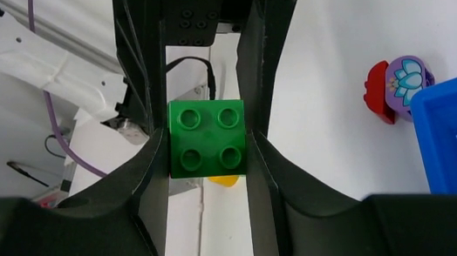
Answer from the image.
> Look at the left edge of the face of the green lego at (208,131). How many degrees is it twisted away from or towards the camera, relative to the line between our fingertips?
7° towards
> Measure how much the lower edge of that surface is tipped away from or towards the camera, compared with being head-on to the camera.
10° towards
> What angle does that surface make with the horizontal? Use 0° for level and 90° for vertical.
55°
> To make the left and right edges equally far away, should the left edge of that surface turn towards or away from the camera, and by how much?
turn it 6° away from the camera
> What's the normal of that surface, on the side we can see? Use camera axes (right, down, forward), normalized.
x=0.16, y=-0.18, z=-0.97
